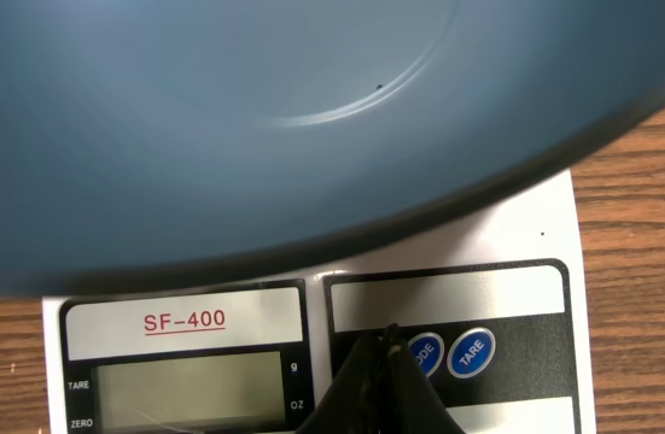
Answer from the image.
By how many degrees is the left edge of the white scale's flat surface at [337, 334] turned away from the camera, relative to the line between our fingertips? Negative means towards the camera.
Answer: -1
